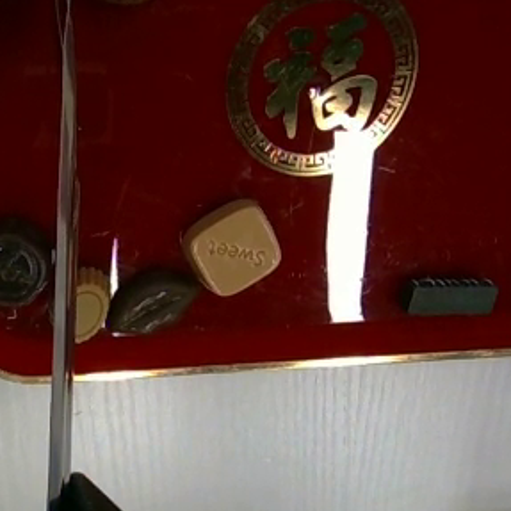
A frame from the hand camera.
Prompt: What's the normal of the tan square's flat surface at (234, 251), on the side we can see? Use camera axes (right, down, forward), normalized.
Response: x=0.24, y=0.20, z=-0.95

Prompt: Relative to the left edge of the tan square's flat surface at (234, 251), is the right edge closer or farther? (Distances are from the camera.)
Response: farther

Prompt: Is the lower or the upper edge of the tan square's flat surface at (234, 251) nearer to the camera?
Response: upper

